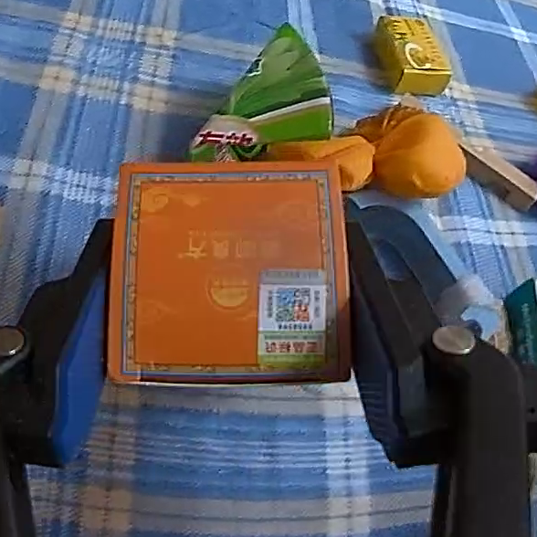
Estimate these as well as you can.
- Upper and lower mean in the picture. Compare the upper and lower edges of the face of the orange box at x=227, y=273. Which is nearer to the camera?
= the lower edge
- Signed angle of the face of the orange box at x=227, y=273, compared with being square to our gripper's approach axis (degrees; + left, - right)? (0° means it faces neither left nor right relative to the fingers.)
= 3
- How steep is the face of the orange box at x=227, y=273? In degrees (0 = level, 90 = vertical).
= 22 degrees
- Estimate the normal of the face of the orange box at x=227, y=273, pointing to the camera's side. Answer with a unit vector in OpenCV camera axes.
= (0.04, -0.17, -0.98)
